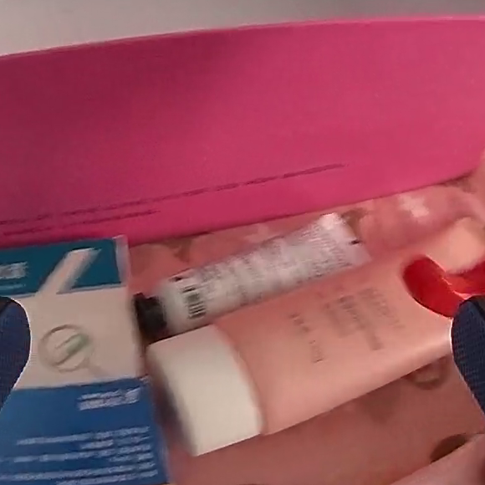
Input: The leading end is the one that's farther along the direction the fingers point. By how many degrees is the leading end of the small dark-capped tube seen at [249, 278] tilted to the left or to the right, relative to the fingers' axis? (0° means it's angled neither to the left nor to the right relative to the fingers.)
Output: right by 56°
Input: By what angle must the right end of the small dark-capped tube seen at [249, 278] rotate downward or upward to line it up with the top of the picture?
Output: turn it down by 22°
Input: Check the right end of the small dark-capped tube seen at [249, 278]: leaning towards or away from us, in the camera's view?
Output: away
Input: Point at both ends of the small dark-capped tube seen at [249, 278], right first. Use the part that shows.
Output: [360, 232] and [137, 320]
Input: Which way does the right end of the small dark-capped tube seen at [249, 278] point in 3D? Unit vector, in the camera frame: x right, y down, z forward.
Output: (0.82, -0.29, 0.49)
